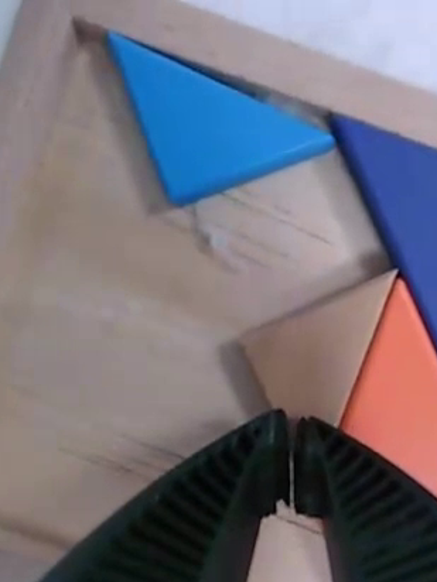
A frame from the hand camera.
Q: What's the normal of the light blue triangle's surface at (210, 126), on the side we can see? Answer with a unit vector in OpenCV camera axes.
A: [-0.12, -0.01, -0.99]
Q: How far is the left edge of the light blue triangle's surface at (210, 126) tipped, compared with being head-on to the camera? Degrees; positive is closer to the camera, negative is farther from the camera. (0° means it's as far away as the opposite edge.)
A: -8
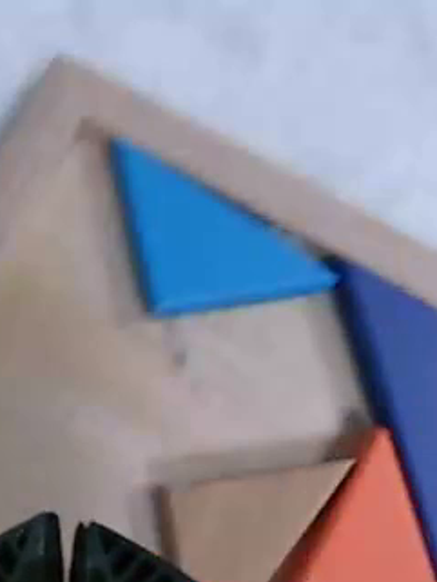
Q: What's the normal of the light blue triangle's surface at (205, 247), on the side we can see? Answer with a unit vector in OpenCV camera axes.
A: [0.14, -0.30, -0.94]
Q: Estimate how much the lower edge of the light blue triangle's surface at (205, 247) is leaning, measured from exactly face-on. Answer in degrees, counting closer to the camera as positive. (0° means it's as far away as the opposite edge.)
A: 20
